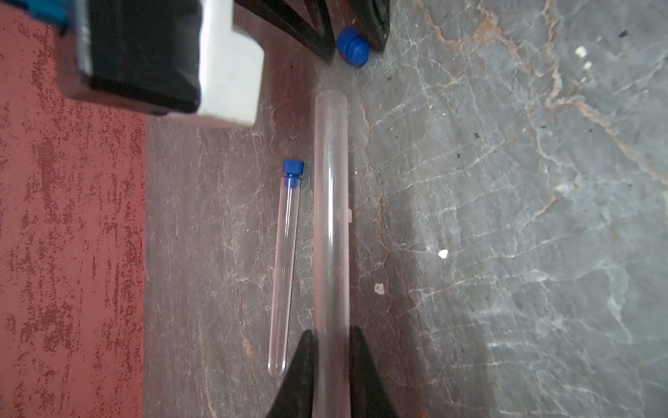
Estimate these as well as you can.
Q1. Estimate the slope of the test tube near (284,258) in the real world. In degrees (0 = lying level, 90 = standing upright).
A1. 1 deg

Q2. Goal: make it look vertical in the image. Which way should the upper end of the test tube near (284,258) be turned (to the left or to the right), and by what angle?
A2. turn it 4 deg left

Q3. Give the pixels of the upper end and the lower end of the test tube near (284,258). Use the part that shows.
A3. (291,159) and (275,376)

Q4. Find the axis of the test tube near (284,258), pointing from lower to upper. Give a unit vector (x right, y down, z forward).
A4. x=0.09, y=-1.00, z=-0.02

